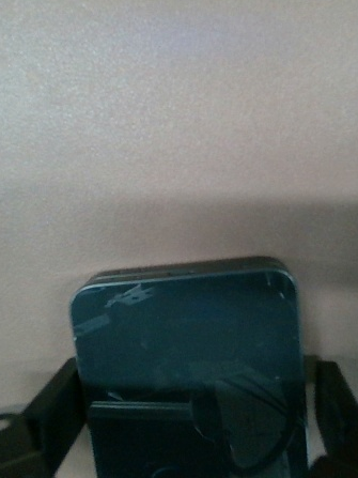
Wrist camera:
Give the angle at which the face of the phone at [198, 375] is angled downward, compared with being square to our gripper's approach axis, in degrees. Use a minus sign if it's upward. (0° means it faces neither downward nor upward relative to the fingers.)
-1

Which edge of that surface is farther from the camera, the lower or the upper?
Lower.

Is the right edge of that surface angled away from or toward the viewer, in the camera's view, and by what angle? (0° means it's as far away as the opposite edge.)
Toward by 4°.

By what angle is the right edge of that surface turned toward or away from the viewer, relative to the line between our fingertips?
Away by 1°.

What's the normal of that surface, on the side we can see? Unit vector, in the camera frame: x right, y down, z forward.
x=-0.11, y=0.14, z=-0.98

